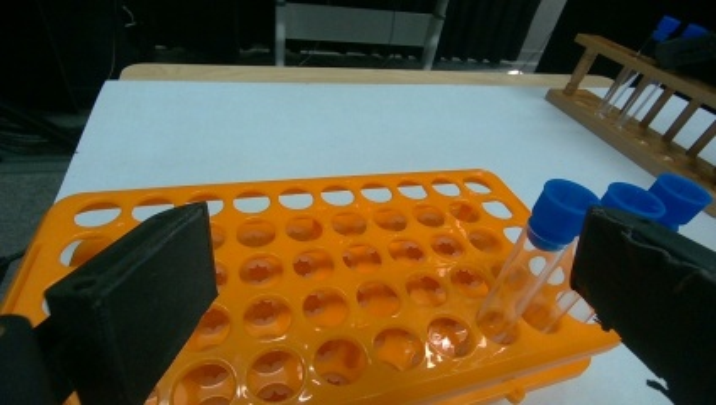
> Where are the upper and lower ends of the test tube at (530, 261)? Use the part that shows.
(574, 183) and (486, 336)
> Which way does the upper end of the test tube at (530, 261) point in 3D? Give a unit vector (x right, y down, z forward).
(0.05, -0.74, -0.67)
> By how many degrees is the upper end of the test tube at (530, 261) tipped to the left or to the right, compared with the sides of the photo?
to the right by 30 deg
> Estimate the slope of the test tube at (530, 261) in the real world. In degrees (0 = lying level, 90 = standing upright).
84 deg
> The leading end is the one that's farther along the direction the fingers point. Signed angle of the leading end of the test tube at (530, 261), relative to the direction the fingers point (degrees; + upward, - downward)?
-65
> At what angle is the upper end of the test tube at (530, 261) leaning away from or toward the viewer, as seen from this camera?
toward the viewer by 46 deg
